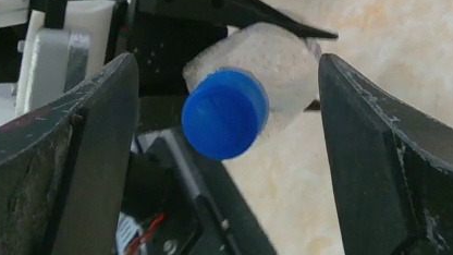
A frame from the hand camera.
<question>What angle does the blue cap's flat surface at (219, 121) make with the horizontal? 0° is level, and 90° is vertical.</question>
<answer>60°</answer>
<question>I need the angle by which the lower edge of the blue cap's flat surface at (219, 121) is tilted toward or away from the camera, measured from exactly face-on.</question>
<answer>15° away</answer>
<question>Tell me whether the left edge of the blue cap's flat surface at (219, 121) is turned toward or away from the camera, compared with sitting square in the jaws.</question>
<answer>away</answer>
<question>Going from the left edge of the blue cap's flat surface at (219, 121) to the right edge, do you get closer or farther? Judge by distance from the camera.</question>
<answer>closer</answer>
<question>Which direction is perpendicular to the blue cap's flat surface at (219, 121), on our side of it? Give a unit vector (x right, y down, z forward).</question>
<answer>(-0.20, 0.27, -0.94)</answer>
